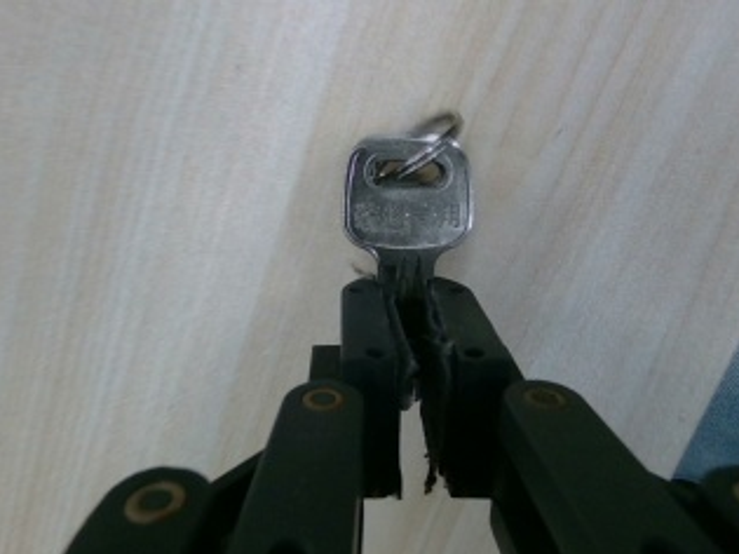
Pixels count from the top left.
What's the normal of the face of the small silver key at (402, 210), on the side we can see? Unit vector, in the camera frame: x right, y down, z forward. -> x=-0.01, y=0.16, z=-0.99
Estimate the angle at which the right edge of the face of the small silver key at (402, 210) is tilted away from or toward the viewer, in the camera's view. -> 3° away
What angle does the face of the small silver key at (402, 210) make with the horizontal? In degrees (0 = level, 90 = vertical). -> 0°
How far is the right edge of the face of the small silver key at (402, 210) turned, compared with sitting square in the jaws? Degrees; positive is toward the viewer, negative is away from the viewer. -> 1
